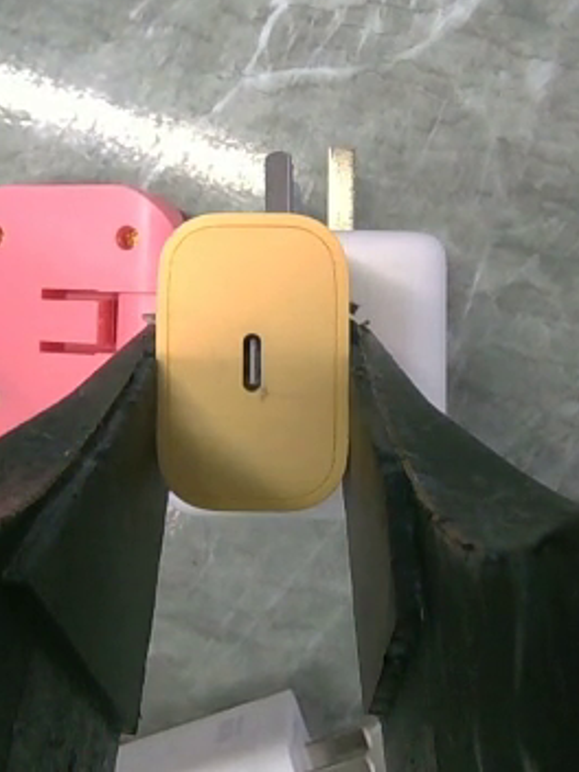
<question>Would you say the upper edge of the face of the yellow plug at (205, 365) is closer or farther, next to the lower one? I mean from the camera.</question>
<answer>Closer.</answer>
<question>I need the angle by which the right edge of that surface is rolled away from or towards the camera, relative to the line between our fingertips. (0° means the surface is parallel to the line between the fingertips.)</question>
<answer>2 degrees towards the camera.</answer>
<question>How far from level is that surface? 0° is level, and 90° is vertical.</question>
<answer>5 degrees.</answer>
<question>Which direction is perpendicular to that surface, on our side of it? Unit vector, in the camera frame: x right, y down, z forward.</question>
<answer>x=-0.04, y=0.23, z=-0.97</answer>
